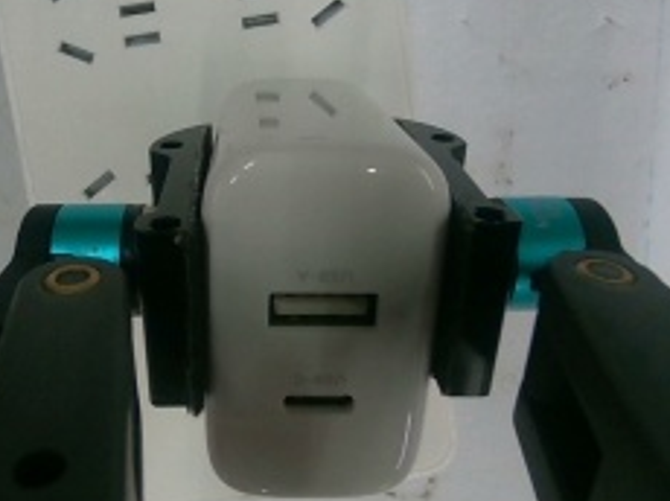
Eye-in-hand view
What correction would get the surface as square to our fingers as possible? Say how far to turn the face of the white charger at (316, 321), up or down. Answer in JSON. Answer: {"turn": "up", "degrees": 1}
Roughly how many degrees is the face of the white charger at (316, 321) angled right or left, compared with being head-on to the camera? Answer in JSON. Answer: {"direction": "right", "degrees": 6}
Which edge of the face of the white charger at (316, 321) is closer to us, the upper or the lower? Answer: the upper edge
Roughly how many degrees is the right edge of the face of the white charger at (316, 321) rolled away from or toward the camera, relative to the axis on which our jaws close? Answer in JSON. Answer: {"direction": "none", "degrees": 0}
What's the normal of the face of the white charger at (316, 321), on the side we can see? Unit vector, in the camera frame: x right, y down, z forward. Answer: x=0.12, y=0.38, z=-0.92
